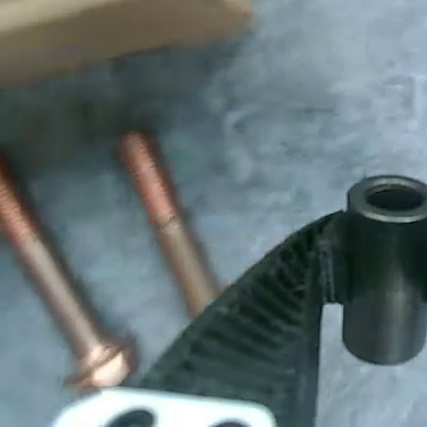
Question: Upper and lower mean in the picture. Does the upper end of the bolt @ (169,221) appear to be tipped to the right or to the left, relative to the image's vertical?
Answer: to the left

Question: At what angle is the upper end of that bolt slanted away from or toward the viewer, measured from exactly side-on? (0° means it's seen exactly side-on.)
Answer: 4 degrees away from the viewer

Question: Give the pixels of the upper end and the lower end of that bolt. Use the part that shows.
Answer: (129,132) and (208,309)

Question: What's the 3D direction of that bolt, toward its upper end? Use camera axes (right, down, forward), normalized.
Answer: (-0.41, -0.91, 0.05)

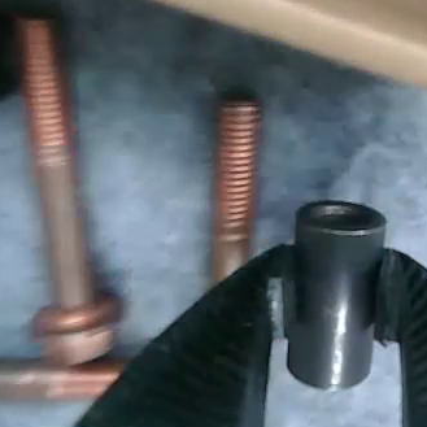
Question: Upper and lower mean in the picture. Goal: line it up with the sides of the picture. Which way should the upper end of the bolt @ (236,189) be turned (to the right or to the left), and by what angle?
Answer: turn it 5 degrees to the left

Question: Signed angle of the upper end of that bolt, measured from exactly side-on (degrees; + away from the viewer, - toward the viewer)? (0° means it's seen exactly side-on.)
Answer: -19

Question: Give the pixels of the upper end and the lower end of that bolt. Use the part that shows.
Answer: (244,98) and (228,282)

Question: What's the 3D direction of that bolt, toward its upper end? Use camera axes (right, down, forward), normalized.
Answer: (0.06, -0.93, -0.36)

